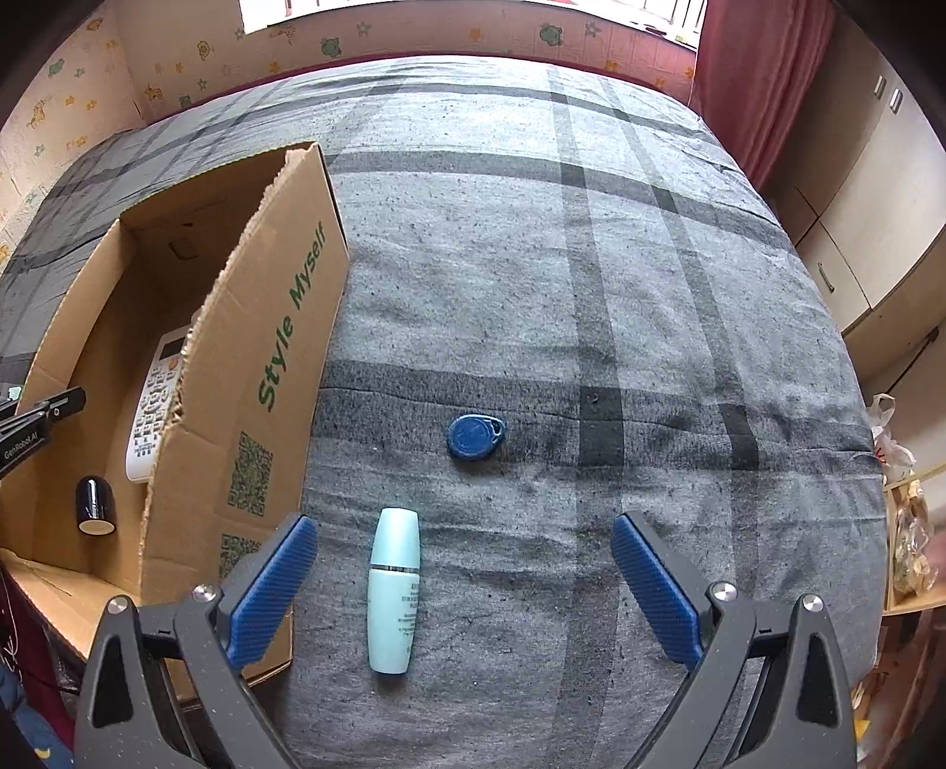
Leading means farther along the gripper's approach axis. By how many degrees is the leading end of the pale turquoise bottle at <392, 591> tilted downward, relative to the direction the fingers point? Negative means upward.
-49
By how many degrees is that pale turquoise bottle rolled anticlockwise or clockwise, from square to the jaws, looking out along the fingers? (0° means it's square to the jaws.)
Clockwise by 5 deg
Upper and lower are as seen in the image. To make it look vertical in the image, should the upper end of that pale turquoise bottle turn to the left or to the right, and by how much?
Turn it to the left by 5 deg
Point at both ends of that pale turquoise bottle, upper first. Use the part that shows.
<401, 508> and <386, 673>
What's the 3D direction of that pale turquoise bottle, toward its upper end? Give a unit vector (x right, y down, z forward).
[0.06, -0.86, 0.51]
